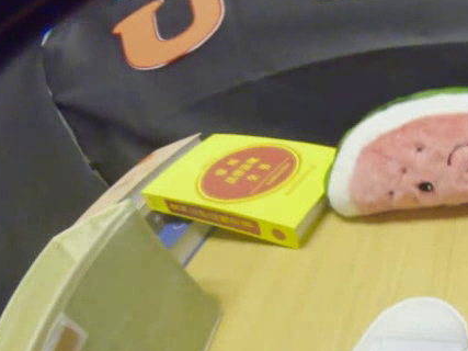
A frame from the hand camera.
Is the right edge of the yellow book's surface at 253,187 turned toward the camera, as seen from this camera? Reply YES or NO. YES
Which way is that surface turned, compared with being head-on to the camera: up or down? up
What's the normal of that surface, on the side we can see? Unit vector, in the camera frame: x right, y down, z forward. (-0.25, -0.76, -0.60)
